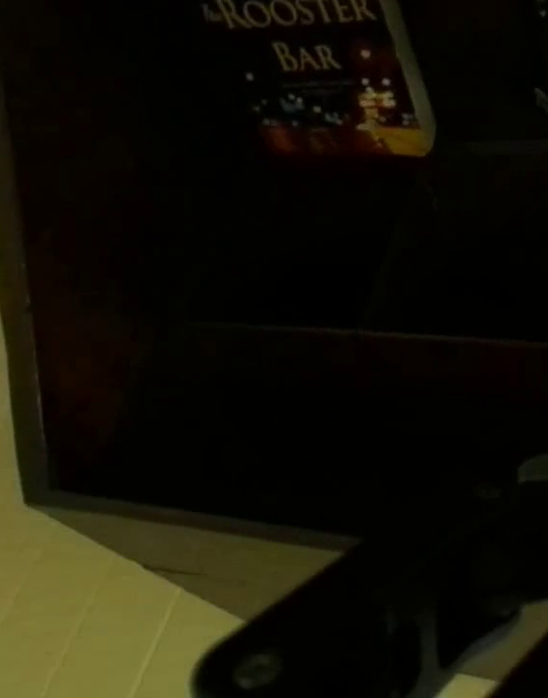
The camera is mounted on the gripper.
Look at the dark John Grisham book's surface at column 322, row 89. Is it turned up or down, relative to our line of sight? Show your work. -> Normal (right, down, forward): x=-0.34, y=0.82, z=-0.45
Result: down
